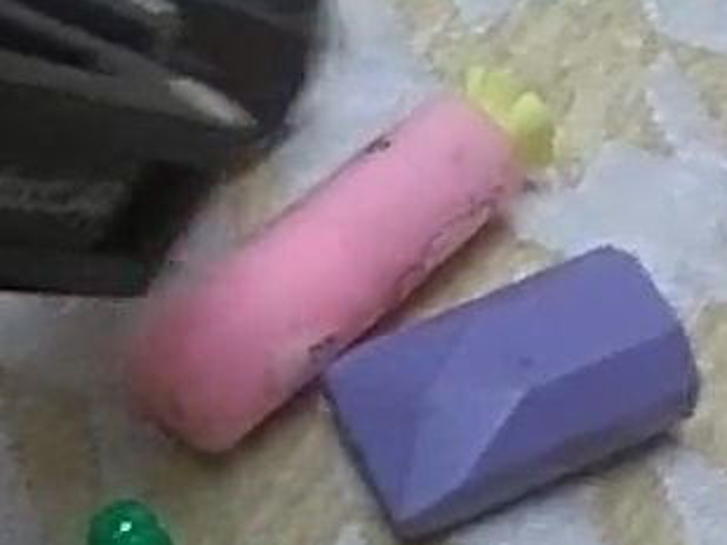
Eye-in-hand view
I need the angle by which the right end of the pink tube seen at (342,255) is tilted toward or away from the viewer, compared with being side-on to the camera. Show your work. Ends: right (538,97); left (146,413)
Axis, left to right (right, down, forward): (0.69, -0.57, 0.45)
Result: away by 27 degrees
